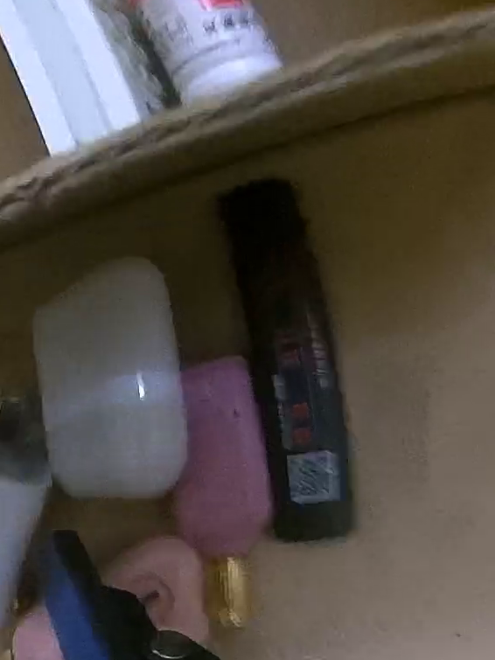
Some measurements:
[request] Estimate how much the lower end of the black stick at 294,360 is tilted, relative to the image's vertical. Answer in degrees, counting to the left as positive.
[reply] -10
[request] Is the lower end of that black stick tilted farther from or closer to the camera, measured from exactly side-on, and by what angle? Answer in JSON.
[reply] {"direction": "closer", "degrees": 5}
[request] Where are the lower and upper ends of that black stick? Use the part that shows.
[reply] 312,542 and 249,183
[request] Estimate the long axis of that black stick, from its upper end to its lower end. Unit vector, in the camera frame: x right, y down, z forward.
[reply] (0.19, 0.97, -0.15)
